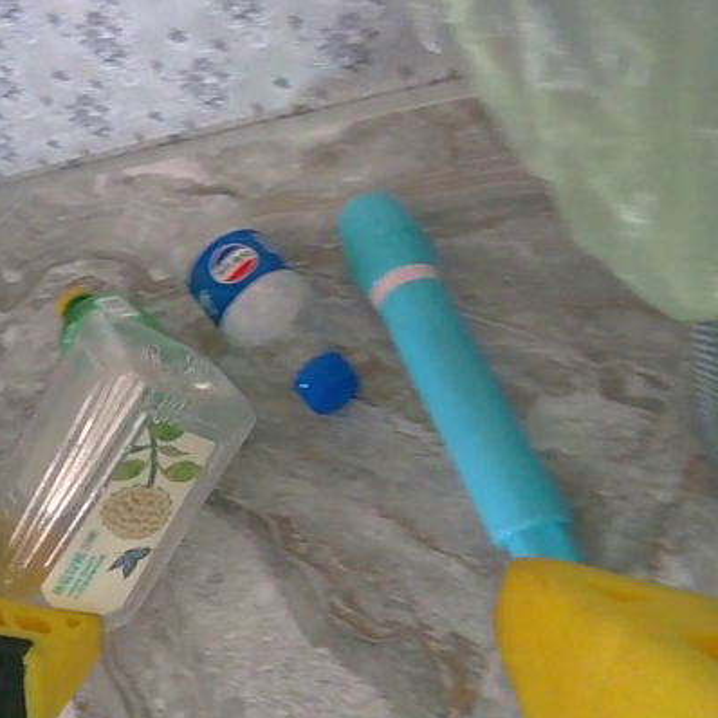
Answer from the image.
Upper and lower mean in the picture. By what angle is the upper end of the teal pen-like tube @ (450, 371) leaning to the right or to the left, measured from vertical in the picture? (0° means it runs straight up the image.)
to the left by 26°
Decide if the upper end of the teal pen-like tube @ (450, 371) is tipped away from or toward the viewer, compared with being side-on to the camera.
away from the viewer
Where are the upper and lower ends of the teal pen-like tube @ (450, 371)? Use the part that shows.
(362, 194) and (549, 570)
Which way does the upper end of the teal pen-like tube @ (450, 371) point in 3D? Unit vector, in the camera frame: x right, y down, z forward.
x=-0.31, y=-0.81, z=0.50
